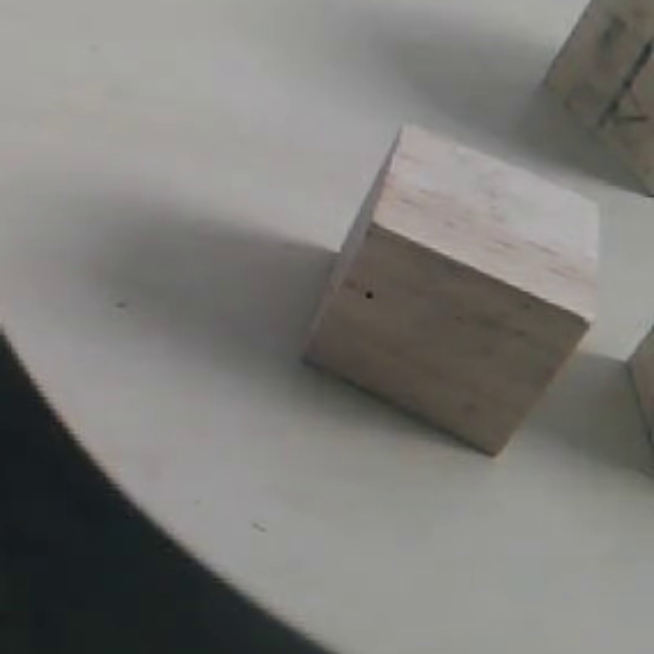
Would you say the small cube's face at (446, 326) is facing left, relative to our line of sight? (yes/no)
yes
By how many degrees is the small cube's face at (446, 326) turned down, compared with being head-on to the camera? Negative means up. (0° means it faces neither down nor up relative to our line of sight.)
39
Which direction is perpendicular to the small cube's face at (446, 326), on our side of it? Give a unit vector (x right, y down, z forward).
x=-0.22, y=0.63, z=-0.75
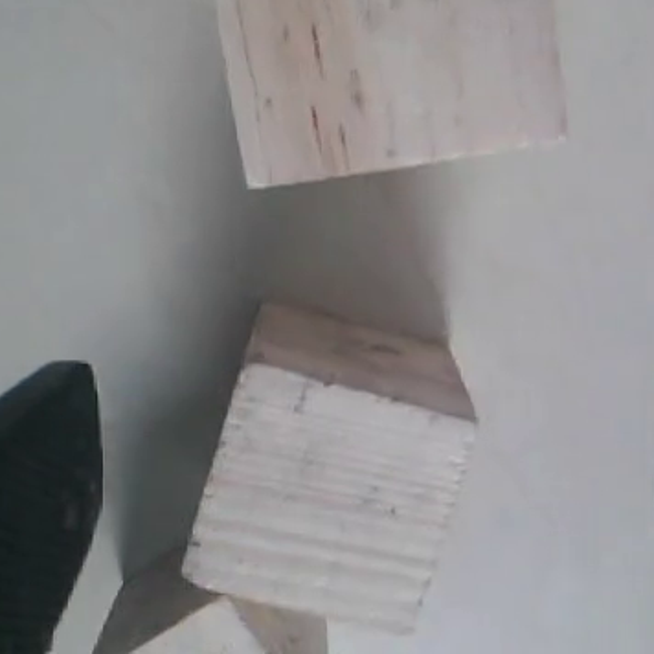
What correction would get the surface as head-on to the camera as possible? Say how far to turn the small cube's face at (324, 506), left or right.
0°
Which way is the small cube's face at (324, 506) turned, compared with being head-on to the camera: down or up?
down
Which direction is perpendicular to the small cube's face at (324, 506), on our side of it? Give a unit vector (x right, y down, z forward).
x=-0.01, y=0.28, z=-0.96
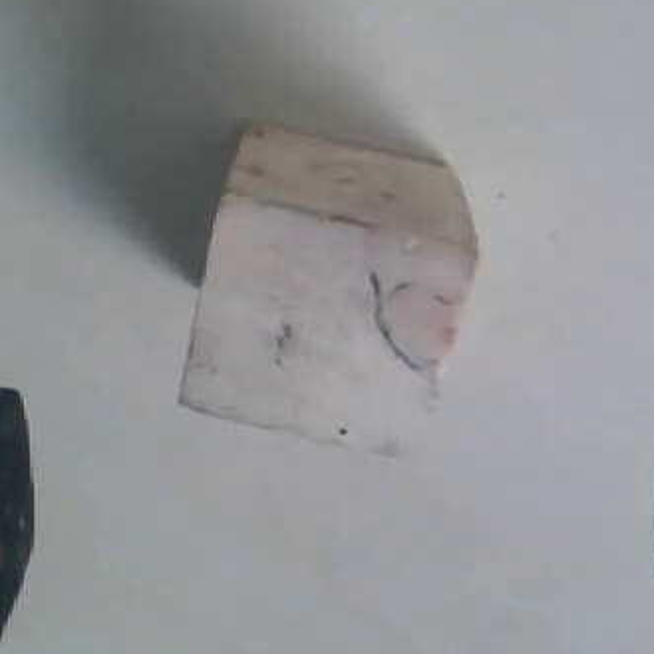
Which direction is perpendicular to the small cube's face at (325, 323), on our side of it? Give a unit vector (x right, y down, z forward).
x=-0.05, y=0.46, z=-0.89
